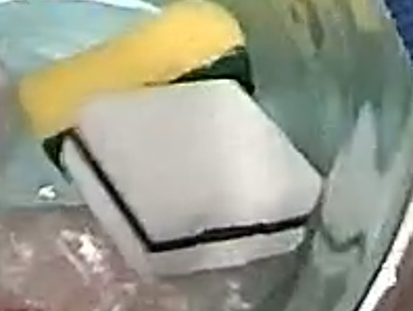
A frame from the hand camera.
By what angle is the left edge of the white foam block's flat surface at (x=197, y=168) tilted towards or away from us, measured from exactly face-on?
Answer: 7° away
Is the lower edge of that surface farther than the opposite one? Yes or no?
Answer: No
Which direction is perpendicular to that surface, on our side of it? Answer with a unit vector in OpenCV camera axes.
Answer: x=-0.11, y=-0.35, z=-0.93
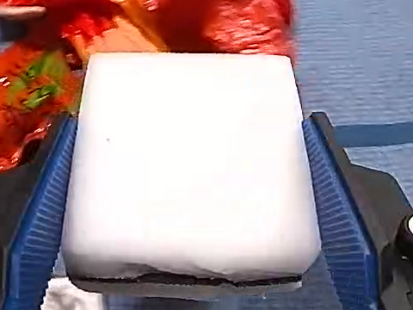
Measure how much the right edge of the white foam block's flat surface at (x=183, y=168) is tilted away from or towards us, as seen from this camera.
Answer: 1° away
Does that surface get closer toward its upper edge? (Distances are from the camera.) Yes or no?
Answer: No
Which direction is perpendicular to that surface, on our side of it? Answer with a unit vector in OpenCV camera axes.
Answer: x=0.04, y=-0.52, z=-0.85
